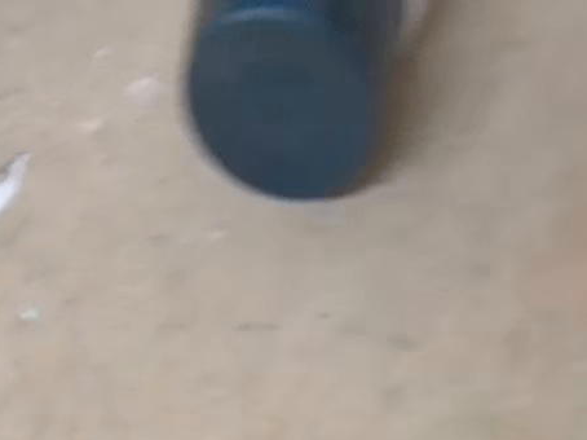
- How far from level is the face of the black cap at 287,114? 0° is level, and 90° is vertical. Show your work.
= Normal (right, down, forward): x=-0.15, y=0.70, z=-0.70
Up: x=-0.33, y=-0.59, z=-0.74
Result: 81 degrees
